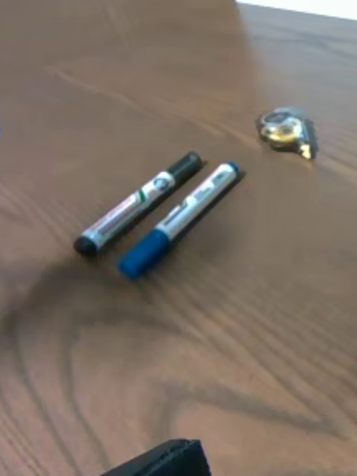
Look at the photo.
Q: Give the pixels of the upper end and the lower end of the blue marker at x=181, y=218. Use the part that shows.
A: x=234, y=164 and x=124, y=274
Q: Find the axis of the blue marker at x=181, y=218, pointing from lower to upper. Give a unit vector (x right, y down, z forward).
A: [0.55, -0.64, 0.54]
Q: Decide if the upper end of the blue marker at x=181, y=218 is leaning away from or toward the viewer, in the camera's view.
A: Away.
